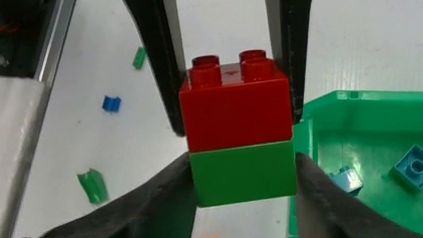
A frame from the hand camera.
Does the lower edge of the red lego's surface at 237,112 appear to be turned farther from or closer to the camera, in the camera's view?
Farther.
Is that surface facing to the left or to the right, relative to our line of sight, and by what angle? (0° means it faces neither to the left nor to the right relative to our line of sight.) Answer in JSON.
{"direction": "right", "degrees": 3}
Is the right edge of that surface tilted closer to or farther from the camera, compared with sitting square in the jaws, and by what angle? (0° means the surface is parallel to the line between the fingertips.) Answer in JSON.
{"direction": "farther", "degrees": 7}
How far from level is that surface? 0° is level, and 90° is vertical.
41°.
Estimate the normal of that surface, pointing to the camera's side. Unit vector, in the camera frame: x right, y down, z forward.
x=0.00, y=0.34, z=-0.94
